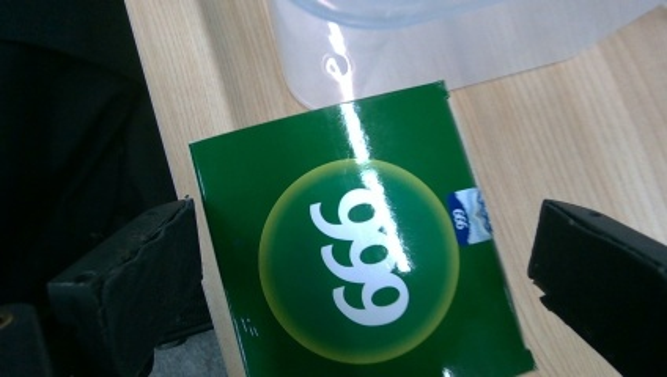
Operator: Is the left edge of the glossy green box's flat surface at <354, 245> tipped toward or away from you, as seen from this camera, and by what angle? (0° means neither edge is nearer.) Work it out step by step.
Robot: Normal (right, down, forward): (0.04, -0.12, -0.99)
Result: 6 degrees toward me
